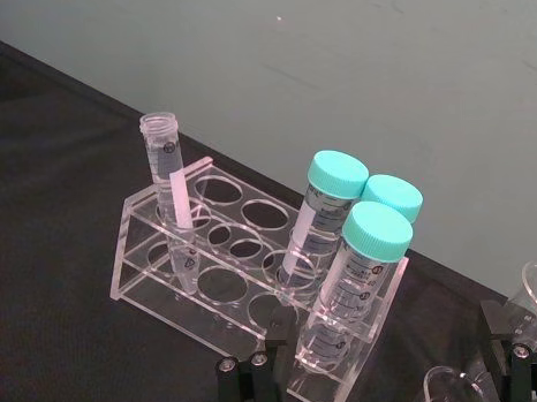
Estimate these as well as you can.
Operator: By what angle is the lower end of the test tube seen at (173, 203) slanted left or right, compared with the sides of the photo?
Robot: right by 10 degrees
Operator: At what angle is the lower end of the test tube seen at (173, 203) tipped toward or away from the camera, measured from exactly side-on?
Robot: away by 31 degrees
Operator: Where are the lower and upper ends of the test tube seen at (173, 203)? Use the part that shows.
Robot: (190, 294) and (157, 112)
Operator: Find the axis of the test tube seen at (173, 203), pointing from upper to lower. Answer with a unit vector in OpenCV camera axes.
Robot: (0.07, 0.85, 0.52)
